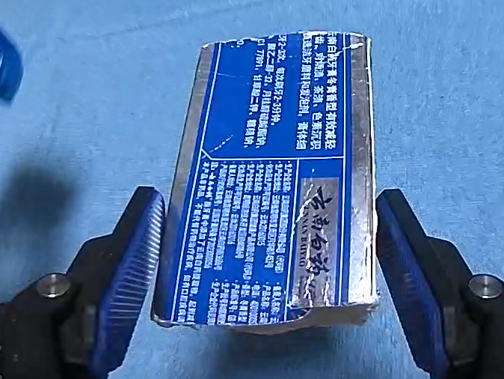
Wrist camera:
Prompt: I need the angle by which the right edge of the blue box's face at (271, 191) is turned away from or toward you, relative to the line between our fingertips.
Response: 10 deg toward me.

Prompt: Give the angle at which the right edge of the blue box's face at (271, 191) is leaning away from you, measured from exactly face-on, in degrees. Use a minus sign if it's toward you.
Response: -10

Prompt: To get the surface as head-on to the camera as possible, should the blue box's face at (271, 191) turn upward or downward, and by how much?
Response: Turn it 26 deg downward.

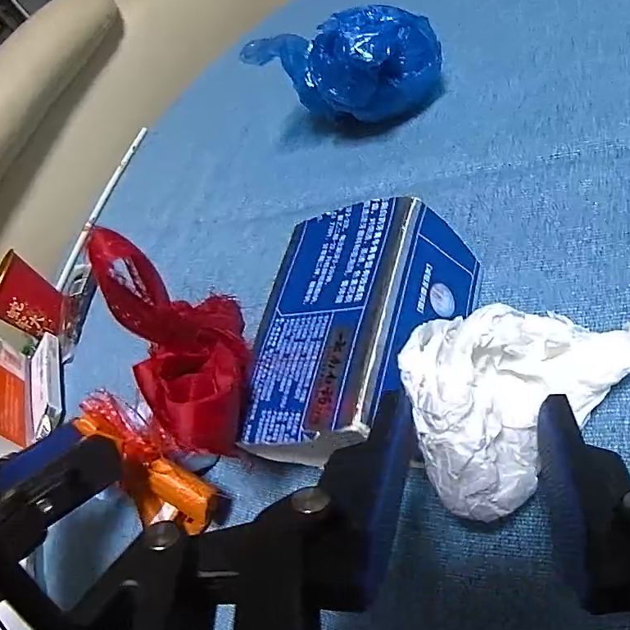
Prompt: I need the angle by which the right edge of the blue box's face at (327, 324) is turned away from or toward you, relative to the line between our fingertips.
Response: 24 deg toward me.

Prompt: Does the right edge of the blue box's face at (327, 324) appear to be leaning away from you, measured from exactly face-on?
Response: No.

